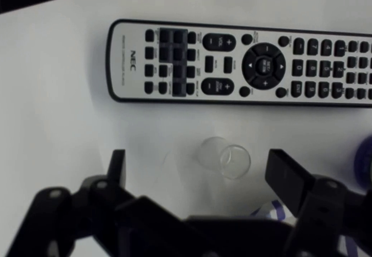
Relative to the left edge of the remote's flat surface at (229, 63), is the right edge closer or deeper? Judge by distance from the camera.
deeper

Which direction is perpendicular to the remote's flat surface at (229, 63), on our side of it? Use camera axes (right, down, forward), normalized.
x=0.26, y=0.11, z=-0.96

